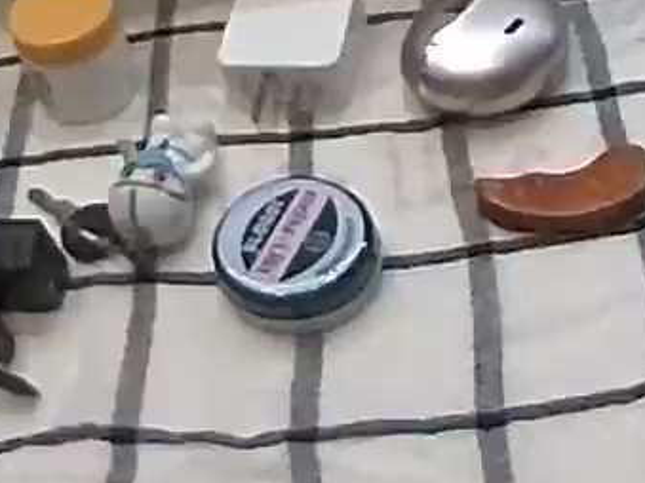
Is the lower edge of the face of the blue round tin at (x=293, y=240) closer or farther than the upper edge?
closer
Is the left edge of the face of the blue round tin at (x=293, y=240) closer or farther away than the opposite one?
farther away
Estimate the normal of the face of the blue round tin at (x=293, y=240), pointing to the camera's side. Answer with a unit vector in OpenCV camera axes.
x=-0.16, y=-0.61, z=-0.78
